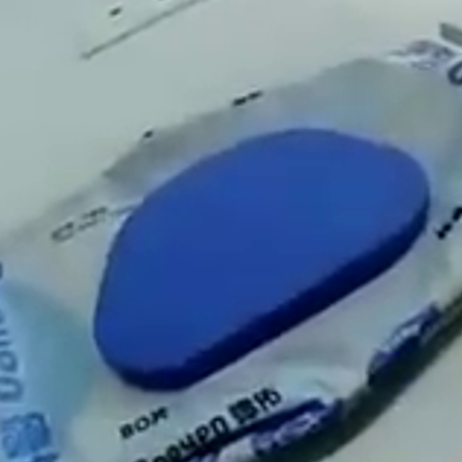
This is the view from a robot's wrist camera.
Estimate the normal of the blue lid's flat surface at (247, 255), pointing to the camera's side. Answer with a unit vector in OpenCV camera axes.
x=-0.29, y=-0.64, z=-0.71
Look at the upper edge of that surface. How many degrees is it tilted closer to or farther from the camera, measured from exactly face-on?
farther by 40 degrees
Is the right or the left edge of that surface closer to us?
right
